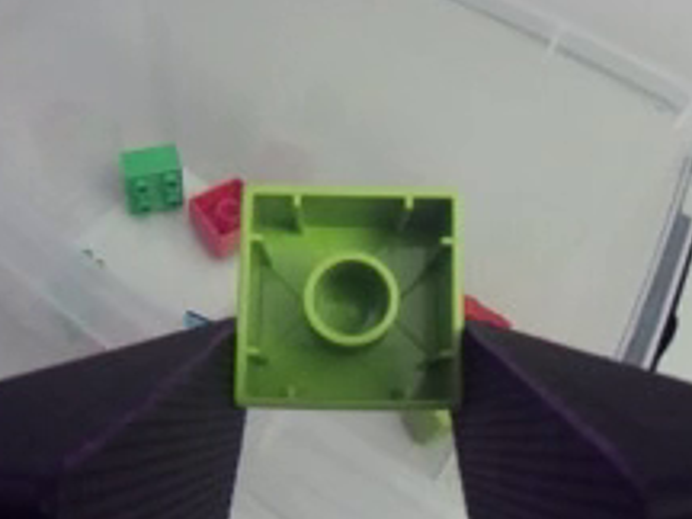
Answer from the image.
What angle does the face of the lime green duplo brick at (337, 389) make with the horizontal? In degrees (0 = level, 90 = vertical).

18 degrees.

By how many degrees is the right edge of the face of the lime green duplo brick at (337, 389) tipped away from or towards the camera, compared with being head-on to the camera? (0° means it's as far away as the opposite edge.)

Away from the camera by 1 degree.

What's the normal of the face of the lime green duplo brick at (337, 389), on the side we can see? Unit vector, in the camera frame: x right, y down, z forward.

x=0.03, y=-0.30, z=-0.95

